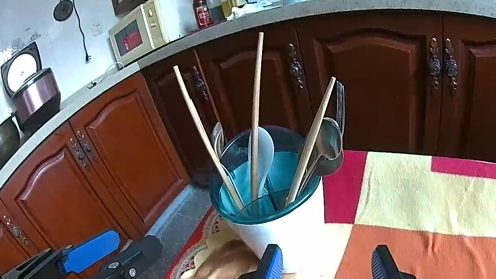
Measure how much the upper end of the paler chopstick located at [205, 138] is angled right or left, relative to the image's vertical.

25° left

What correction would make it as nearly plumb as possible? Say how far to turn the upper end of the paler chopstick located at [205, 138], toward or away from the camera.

turn it 20° toward the camera

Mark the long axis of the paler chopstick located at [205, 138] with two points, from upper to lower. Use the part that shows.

[174, 65] and [241, 208]

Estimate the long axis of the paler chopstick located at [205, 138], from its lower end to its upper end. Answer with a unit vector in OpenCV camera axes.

[-0.43, -0.90, -0.09]

